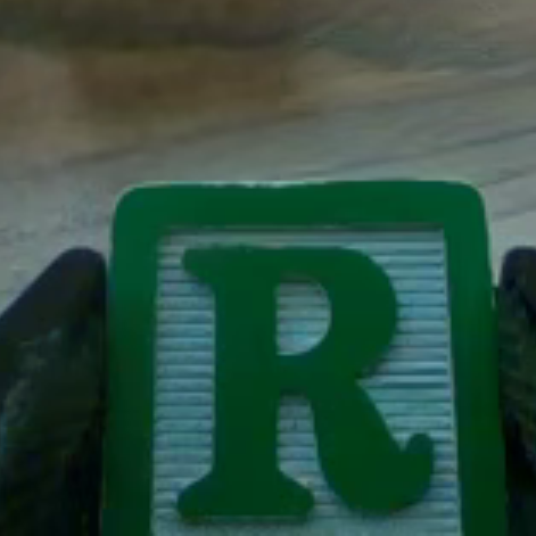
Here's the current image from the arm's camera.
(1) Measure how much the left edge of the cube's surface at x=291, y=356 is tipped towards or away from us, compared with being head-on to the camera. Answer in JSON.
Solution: {"direction": "towards", "degrees": 1}
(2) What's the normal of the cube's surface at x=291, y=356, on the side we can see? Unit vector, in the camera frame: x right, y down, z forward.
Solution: [0.00, -0.18, -0.98]
